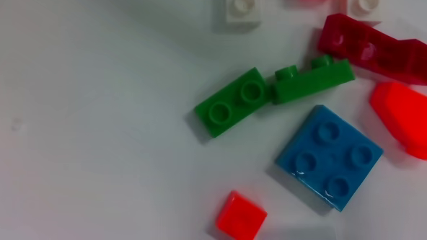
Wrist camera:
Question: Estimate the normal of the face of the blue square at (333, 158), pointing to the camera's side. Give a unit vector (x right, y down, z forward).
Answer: [0.01, -0.02, -1.00]

